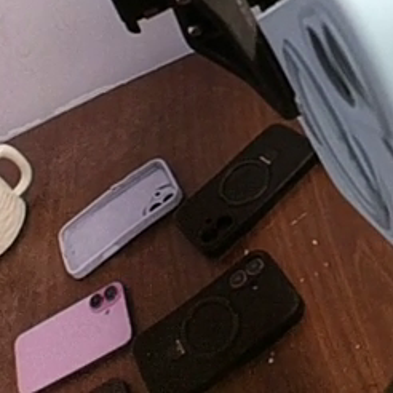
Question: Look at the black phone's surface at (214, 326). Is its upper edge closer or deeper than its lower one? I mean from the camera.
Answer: Deeper

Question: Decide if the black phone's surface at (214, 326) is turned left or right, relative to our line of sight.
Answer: Left

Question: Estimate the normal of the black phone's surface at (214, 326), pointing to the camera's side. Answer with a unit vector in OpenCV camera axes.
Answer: x=-0.49, y=-0.58, z=-0.65

